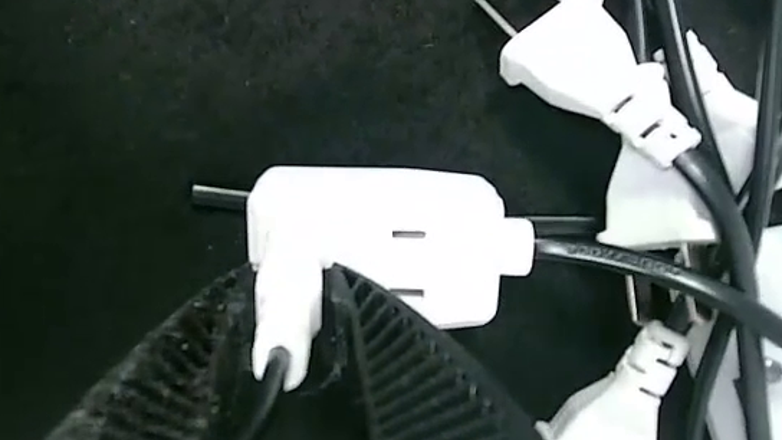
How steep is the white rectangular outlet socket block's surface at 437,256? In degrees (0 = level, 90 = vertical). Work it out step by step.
Normal (right, down, forward): (0.10, 0.15, -0.98)
Up: (0.13, 0.09, -0.99)
Result: 4°
